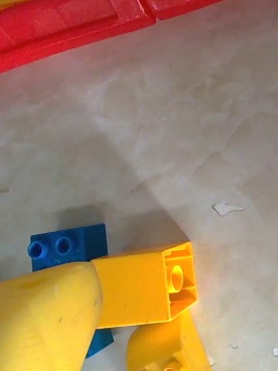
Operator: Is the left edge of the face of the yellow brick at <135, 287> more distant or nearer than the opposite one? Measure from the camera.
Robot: More distant.
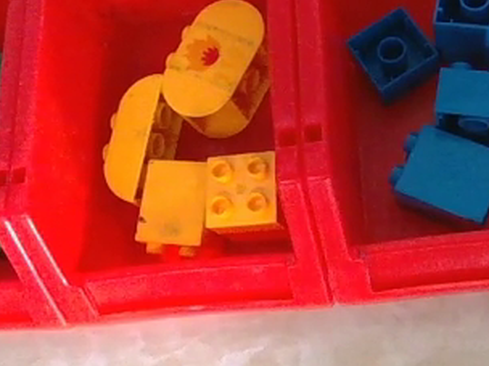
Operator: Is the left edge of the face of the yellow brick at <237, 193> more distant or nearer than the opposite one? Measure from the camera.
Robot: More distant.
